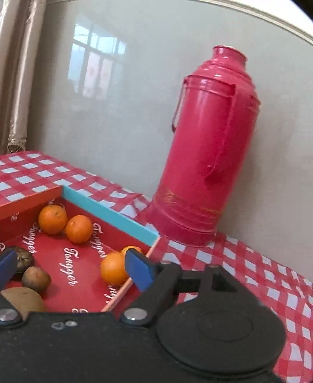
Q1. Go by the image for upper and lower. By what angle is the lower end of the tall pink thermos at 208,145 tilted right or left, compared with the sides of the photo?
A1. left by 14 deg

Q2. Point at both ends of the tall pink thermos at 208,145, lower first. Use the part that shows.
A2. 175,241 and 224,45

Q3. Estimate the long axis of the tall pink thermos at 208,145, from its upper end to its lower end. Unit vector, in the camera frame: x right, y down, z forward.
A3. (-0.27, 0.90, 0.33)

